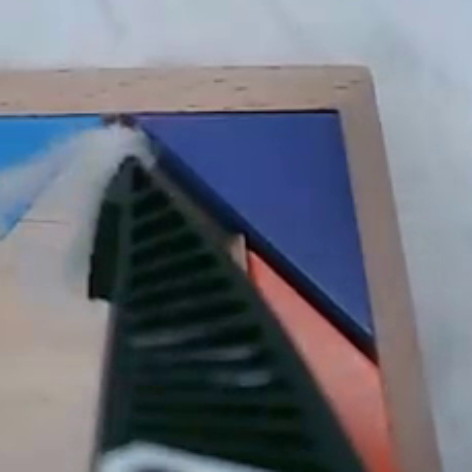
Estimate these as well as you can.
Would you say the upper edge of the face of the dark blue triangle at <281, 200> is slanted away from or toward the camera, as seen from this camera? away
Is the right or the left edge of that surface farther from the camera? right
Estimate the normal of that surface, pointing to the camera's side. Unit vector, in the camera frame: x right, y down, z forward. [0.48, -0.09, -0.87]
